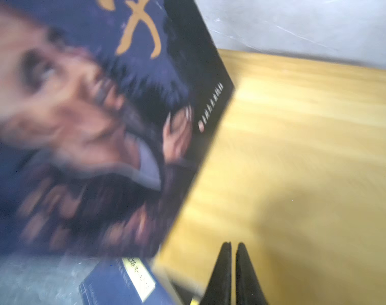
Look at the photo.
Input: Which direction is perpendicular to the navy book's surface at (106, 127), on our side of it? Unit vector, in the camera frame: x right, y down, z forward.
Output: x=0.67, y=0.19, z=-0.71
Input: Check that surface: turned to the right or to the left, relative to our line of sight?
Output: right
